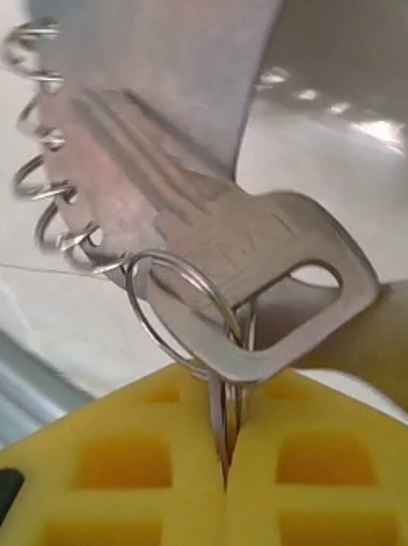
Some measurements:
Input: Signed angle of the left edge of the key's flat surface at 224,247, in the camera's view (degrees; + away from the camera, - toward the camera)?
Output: 5
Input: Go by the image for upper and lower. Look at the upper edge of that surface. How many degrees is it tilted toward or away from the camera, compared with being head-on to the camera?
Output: away by 28°
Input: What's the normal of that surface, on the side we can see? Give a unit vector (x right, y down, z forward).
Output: x=-0.11, y=-0.43, z=-0.90
